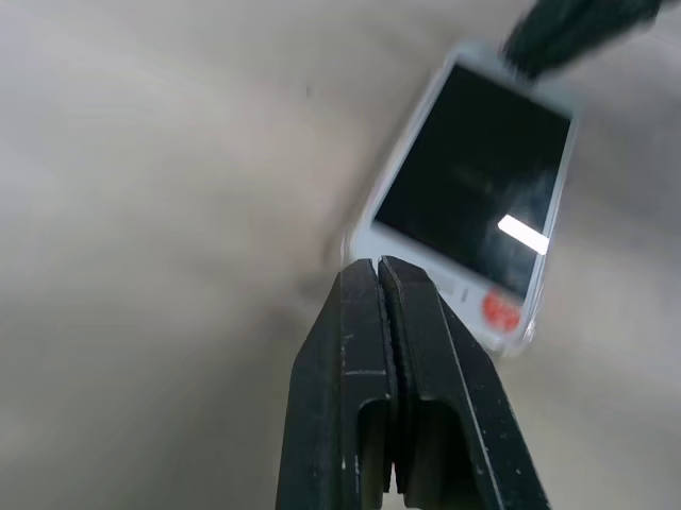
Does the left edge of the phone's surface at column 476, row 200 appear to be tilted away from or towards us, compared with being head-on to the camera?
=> Towards us.
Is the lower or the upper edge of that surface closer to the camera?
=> The lower edge.
